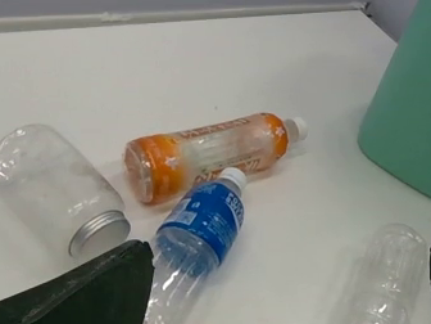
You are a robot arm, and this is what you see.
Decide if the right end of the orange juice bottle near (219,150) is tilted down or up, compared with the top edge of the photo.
up

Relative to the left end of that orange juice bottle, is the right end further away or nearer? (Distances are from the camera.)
further away

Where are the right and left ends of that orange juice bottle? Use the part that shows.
(306,126) and (128,175)

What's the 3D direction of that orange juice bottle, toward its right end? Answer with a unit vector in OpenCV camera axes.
(0.83, -0.24, 0.50)

